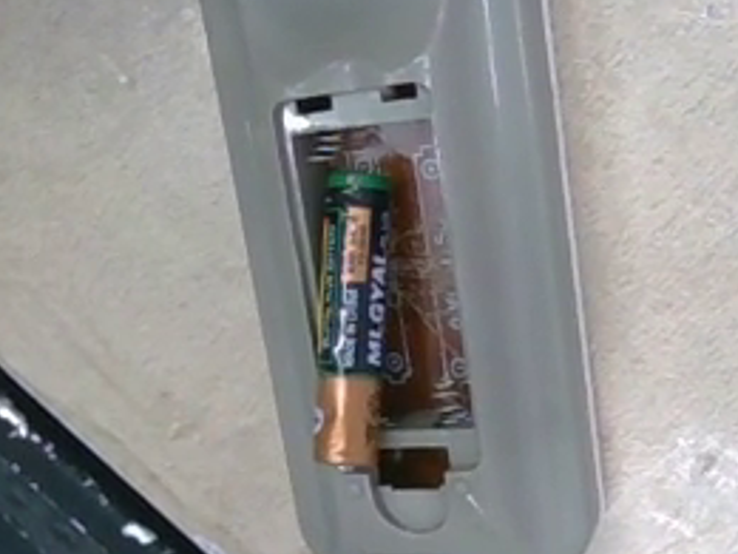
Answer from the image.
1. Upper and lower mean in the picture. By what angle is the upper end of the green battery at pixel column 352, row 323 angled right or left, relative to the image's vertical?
right by 2 degrees
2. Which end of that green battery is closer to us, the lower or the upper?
upper
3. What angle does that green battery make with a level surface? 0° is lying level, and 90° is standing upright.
6 degrees
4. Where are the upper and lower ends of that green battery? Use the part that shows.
column 357, row 173 and column 348, row 470
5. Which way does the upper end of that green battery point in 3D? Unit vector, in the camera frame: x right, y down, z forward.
[0.03, -0.99, -0.11]
